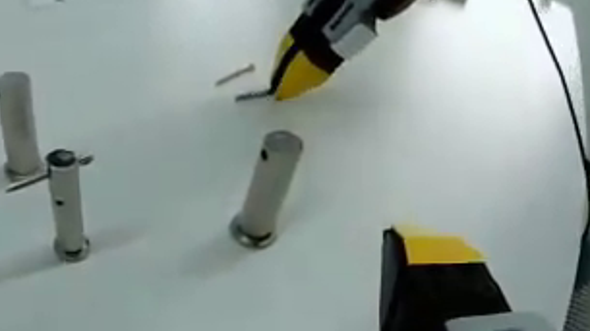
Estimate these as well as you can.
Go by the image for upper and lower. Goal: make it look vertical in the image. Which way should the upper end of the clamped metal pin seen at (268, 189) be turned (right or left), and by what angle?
turn it left by 20°

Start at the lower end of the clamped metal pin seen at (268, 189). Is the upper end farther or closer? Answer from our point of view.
closer

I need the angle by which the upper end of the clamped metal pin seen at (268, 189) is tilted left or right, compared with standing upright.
right by 1°

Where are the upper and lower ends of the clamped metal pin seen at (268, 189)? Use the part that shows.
(288, 131) and (247, 246)

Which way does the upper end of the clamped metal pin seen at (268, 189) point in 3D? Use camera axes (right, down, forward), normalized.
x=0.27, y=-0.74, z=-0.61

